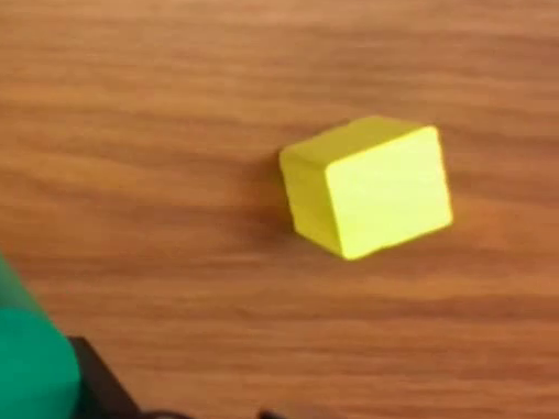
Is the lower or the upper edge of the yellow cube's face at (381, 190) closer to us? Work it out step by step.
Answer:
Normal (right, down, forward): [0.34, 0.19, -0.92]
Result: Upper.
